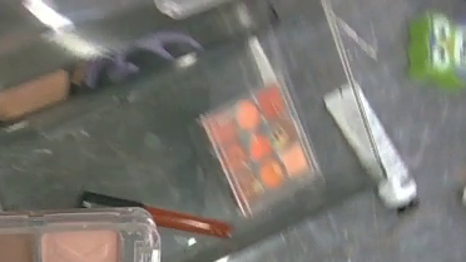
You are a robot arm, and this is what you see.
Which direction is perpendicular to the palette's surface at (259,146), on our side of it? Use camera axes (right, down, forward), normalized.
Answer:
[0.57, -0.22, -0.79]
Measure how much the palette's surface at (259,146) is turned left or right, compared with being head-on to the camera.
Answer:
38° right
